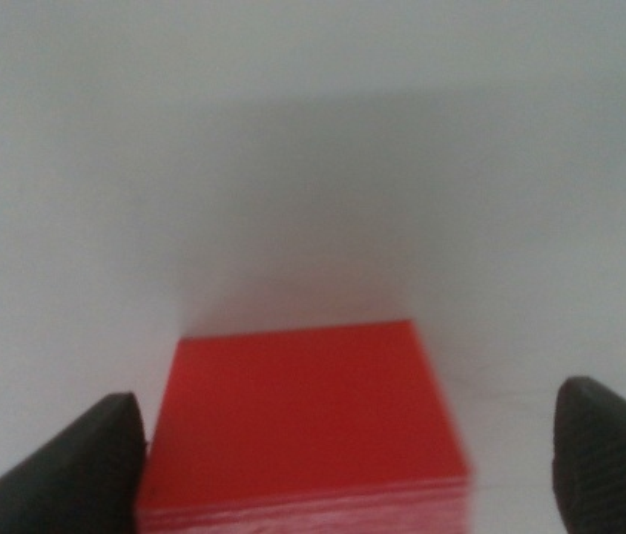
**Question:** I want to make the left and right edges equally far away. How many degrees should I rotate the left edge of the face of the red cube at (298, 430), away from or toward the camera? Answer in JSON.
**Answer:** {"turn": "toward", "degrees": 4}

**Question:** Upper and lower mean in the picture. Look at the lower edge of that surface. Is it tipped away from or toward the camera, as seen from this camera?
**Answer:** Toward.

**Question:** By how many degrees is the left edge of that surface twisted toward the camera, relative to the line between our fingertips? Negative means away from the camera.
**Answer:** 1

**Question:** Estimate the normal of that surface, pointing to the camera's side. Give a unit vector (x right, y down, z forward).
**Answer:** x=-0.03, y=-0.89, z=-0.46

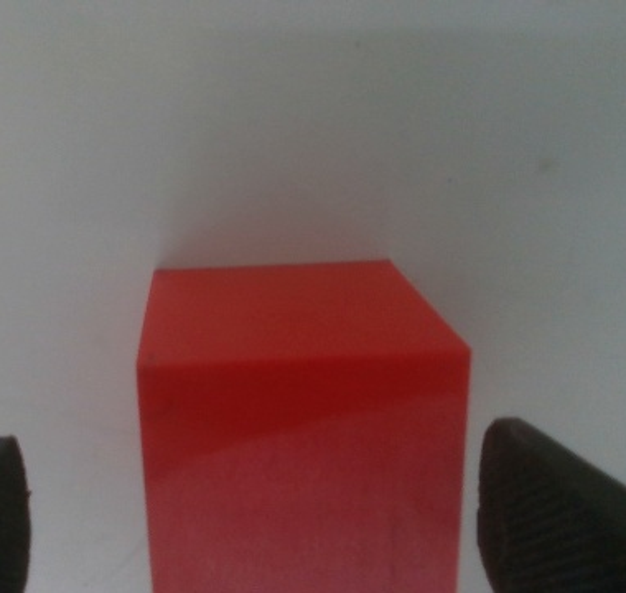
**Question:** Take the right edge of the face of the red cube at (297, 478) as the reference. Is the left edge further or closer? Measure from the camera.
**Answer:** Closer.

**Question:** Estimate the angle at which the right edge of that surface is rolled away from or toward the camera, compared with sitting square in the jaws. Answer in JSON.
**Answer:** {"direction": "away", "degrees": 4}

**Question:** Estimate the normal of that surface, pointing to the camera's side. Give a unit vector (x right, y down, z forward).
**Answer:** x=0.17, y=0.25, z=-0.95

